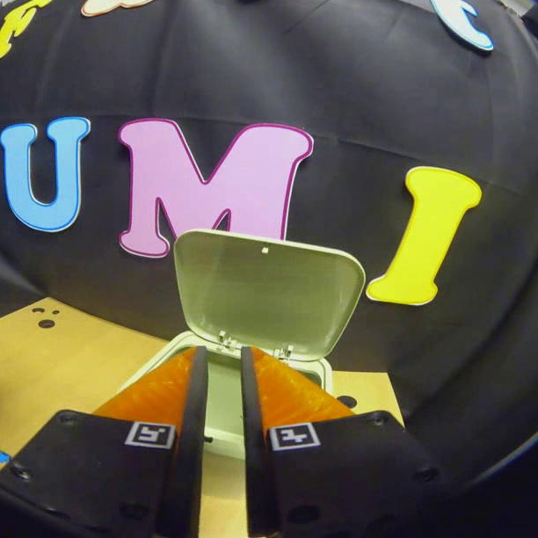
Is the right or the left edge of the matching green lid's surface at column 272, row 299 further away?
left

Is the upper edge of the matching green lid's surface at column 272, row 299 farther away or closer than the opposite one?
closer

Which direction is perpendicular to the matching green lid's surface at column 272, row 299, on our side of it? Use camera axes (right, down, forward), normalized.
x=-0.19, y=0.59, z=-0.78

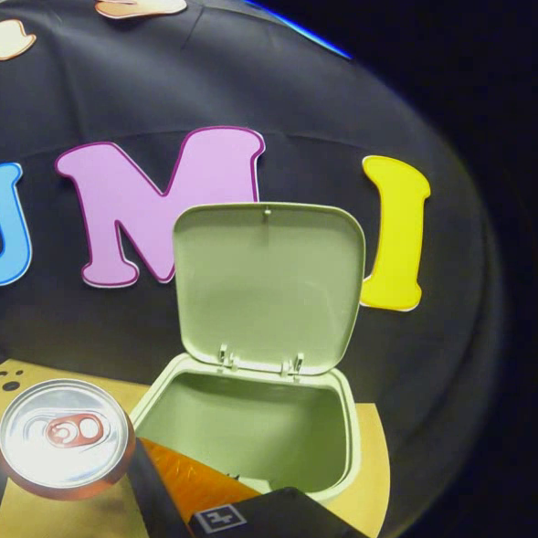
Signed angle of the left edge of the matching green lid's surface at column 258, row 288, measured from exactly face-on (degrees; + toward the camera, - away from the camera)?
-4

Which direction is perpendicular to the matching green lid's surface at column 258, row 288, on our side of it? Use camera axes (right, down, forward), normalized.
x=-0.02, y=0.29, z=-0.96

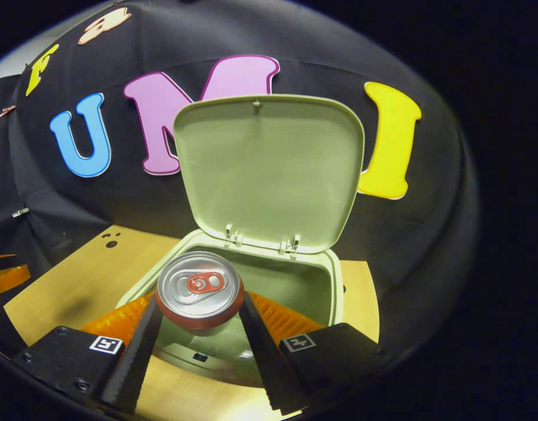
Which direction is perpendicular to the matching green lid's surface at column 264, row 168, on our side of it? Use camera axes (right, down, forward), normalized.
x=-0.21, y=0.54, z=-0.82

